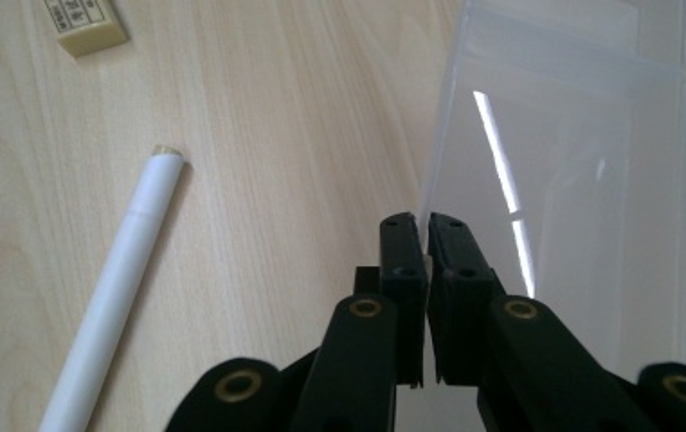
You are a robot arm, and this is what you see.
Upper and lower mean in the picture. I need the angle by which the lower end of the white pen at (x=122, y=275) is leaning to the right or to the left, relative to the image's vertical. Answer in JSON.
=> {"direction": "left", "degrees": 22}
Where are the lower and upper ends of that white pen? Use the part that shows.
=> (x=59, y=431) and (x=172, y=148)
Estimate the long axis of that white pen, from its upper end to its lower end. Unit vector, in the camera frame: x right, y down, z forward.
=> (-0.24, 0.94, -0.23)
